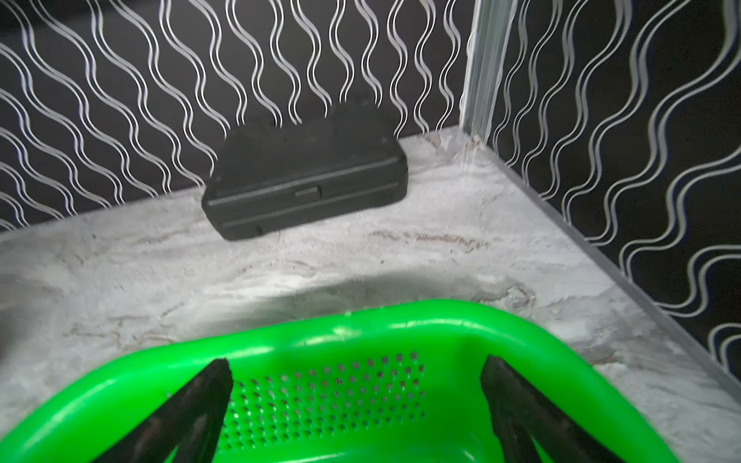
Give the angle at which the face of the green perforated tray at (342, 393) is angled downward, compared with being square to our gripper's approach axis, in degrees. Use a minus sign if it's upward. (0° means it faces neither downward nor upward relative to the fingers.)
1

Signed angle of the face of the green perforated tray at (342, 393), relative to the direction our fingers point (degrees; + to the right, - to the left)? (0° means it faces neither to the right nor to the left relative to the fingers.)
3

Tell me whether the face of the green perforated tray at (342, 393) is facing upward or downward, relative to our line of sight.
downward

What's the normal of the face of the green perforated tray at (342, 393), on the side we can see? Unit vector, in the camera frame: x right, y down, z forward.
[0.08, 0.47, -0.88]

